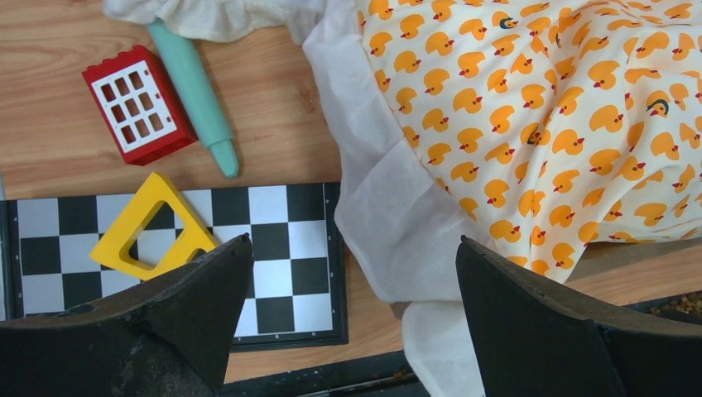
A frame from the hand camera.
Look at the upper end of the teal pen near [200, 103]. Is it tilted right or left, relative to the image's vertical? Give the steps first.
Ends: upper [160, 18]; lower [234, 176]
Result: left
